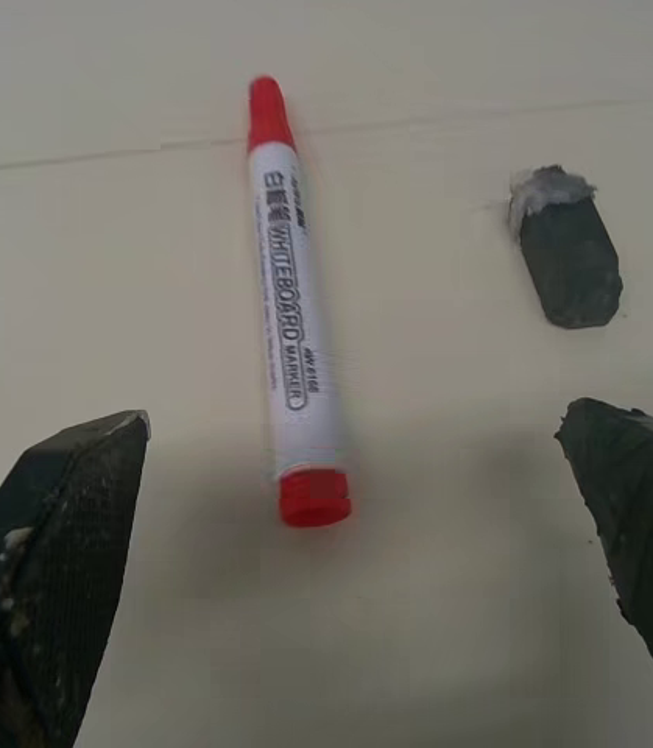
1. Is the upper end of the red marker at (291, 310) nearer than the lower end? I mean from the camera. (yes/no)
no
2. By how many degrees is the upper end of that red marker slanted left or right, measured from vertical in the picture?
left by 7 degrees
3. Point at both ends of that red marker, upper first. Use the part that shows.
(262, 78) and (318, 526)
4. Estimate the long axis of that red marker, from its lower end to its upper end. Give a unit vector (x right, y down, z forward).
(-0.13, -0.84, 0.53)
